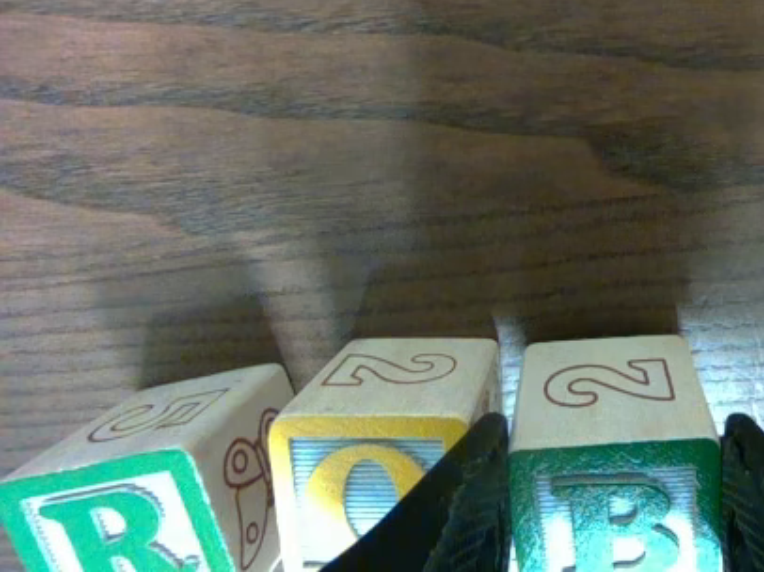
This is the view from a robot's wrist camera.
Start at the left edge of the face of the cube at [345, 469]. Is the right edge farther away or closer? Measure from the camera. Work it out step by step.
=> Normal (right, down, forward): [-0.33, 0.14, -0.94]
Result: Closer.
